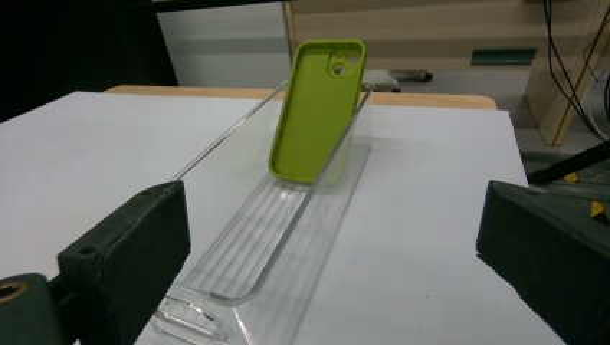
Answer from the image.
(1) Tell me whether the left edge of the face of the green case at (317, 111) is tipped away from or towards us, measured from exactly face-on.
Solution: Away
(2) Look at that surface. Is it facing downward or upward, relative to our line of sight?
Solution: Up
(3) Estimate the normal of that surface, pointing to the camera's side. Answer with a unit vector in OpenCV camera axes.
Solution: x=-0.28, y=-0.26, z=-0.92
